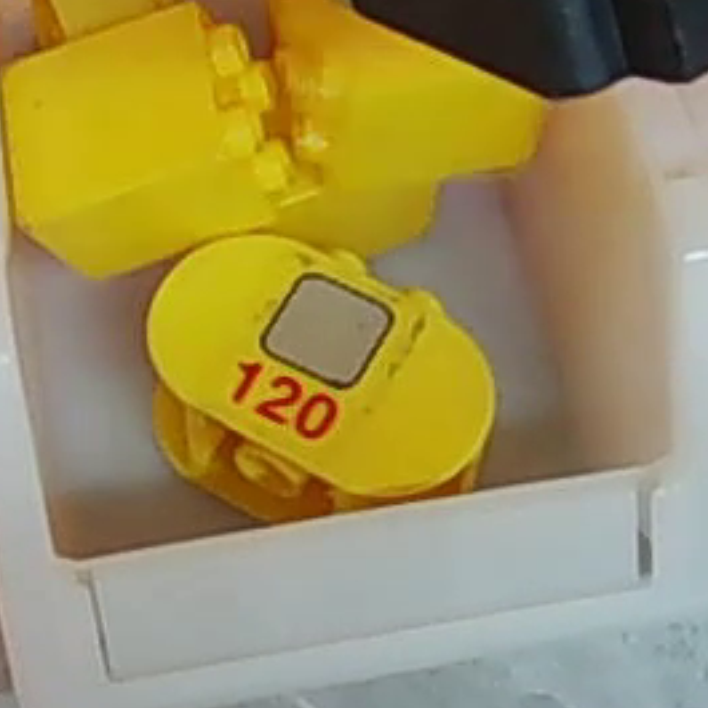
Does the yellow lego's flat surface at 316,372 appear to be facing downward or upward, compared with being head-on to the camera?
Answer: Upward.
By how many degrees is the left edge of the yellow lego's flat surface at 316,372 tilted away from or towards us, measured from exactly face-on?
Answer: Towards us by 1°.
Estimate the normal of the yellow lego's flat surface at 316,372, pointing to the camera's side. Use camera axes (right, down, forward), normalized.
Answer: (0.03, -0.49, -0.87)
